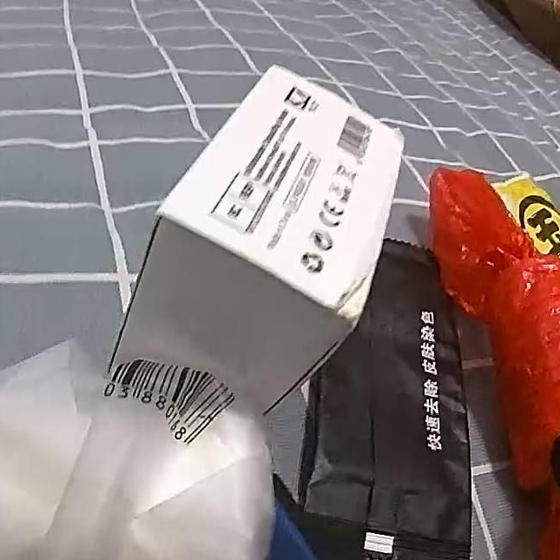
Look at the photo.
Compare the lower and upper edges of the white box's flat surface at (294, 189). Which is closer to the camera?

lower

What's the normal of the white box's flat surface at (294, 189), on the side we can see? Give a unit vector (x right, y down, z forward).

[0.38, -0.57, -0.73]

